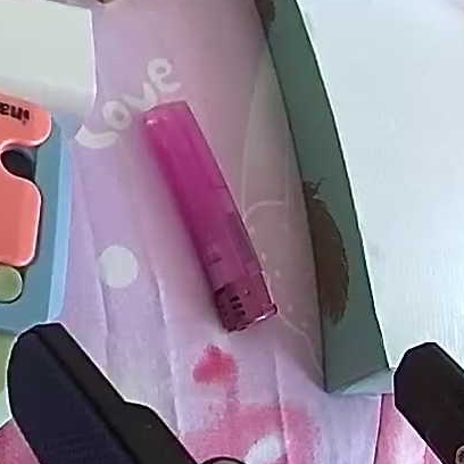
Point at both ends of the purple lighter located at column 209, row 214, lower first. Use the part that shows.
column 251, row 327 and column 158, row 104

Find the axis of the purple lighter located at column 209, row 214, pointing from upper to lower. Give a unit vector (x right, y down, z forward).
(0.42, 0.88, -0.20)

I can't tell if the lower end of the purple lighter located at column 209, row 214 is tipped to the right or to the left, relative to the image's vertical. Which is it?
Right.

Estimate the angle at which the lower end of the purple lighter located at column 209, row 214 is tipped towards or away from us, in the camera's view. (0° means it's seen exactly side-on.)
Towards by 14°.

